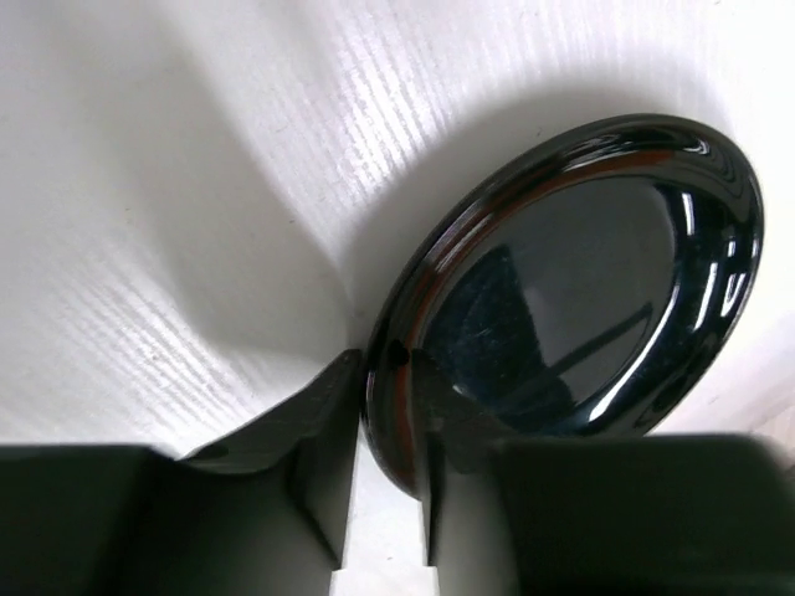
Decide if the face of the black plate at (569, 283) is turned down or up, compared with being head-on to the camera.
down

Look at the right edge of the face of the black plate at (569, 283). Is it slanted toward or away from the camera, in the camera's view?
away from the camera

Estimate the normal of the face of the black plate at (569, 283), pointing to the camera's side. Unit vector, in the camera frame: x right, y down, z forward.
x=0.35, y=0.53, z=-0.77

